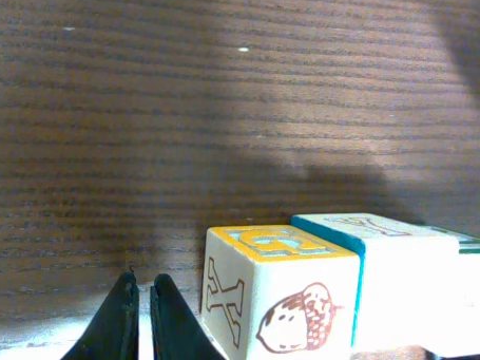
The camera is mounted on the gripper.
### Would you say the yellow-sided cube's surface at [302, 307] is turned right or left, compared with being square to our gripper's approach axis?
right

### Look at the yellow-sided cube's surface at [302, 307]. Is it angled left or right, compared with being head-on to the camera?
right

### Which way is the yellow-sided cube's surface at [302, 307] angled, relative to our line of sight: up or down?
down

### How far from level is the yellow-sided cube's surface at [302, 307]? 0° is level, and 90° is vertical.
3°

